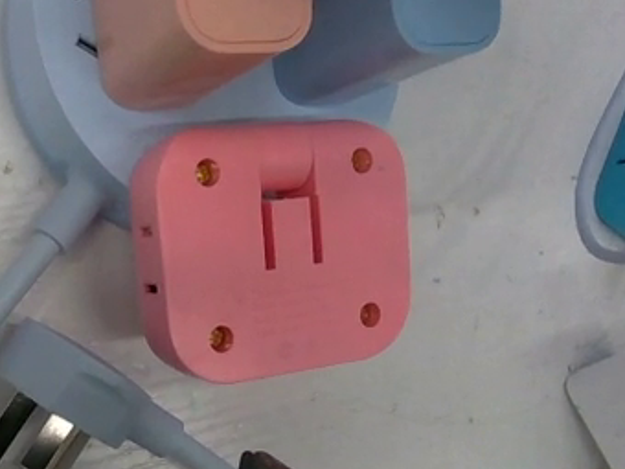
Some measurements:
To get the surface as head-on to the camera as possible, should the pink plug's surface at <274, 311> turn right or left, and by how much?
turn it 31 deg left
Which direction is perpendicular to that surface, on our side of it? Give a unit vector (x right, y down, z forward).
x=0.56, y=-0.04, z=-0.83
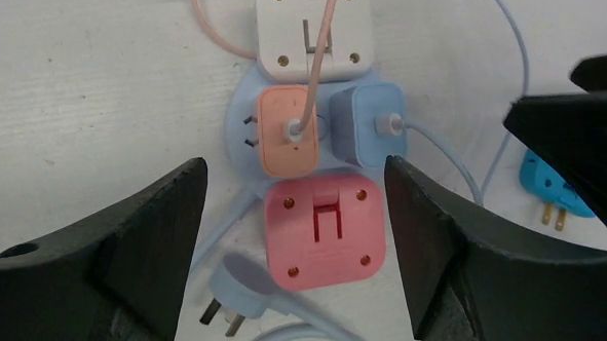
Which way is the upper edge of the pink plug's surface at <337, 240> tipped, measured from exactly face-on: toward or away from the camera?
toward
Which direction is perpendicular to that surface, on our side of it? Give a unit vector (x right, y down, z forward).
x=0.18, y=0.13, z=-0.98
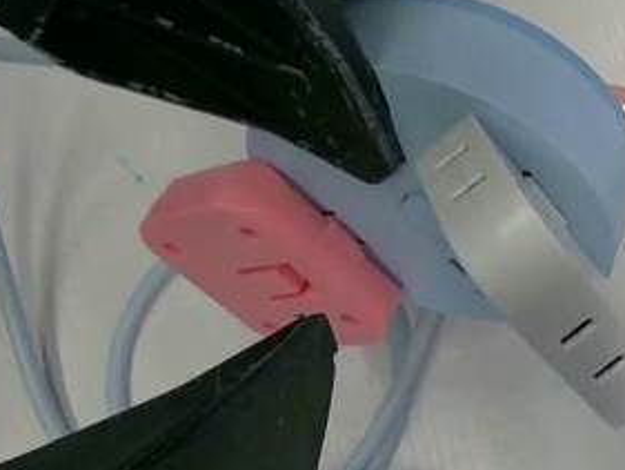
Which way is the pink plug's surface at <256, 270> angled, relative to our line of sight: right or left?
left
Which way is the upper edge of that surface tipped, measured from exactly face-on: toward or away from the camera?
toward
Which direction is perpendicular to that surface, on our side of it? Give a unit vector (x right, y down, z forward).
x=-0.34, y=0.76, z=-0.56
